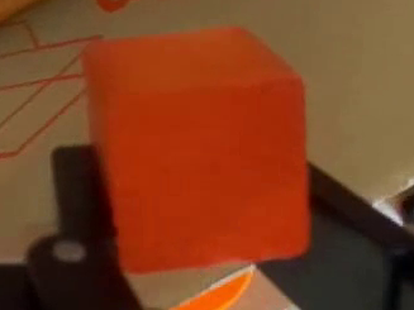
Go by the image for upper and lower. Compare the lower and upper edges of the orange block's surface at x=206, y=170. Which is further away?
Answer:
lower
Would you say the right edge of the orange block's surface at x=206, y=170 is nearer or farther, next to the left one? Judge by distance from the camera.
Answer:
farther
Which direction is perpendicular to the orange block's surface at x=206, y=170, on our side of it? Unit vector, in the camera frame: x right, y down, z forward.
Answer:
[0.31, 0.24, -0.92]
